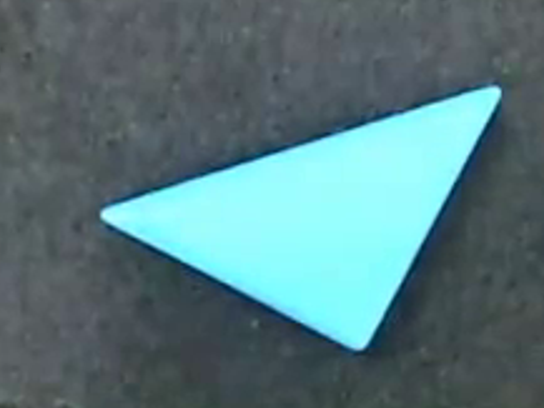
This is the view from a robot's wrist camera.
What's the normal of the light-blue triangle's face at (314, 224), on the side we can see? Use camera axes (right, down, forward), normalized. (0.04, -0.04, -1.00)
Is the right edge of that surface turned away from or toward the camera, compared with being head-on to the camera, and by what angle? 4° away
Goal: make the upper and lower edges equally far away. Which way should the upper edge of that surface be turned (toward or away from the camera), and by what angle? Turn it 1° toward the camera
